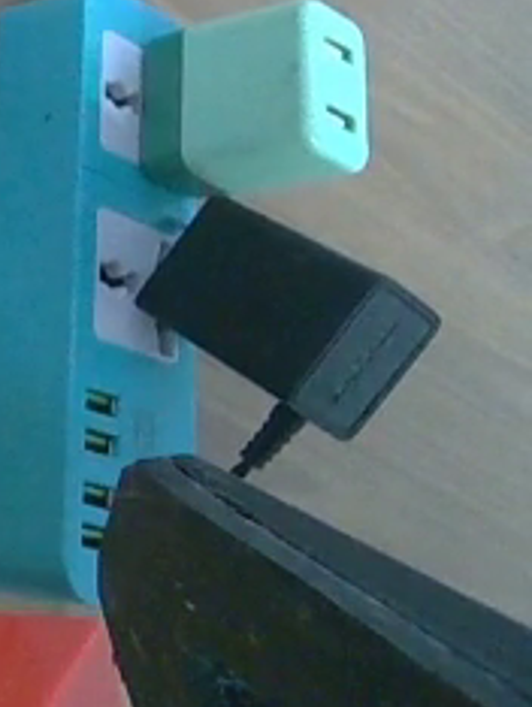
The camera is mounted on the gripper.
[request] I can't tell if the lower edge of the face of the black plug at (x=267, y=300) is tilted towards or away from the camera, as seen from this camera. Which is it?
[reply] Towards
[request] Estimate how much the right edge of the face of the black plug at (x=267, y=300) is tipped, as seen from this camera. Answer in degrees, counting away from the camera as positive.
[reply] -34
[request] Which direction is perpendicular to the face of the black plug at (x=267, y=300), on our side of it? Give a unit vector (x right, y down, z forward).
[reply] x=-0.53, y=-0.31, z=-0.79
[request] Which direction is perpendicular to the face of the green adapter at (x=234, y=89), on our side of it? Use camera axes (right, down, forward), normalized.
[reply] x=-0.50, y=-0.20, z=-0.85
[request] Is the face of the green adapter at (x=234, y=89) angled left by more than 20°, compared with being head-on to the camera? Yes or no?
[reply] Yes
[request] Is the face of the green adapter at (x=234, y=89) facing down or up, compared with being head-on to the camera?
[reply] Up
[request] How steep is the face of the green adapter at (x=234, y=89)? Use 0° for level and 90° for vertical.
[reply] 90°
